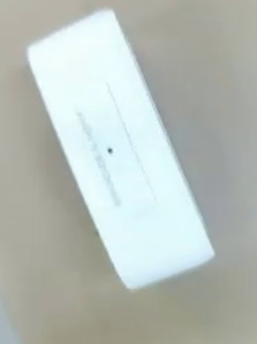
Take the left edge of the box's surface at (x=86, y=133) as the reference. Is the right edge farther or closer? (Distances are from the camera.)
Closer
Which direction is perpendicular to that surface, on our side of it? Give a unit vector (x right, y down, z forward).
[-0.09, 0.02, -1.00]
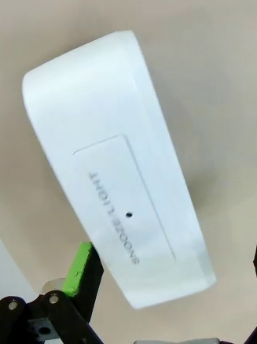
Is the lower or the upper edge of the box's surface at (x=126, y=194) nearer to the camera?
The upper edge
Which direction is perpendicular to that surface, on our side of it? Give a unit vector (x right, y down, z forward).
[0.05, 0.39, -0.92]
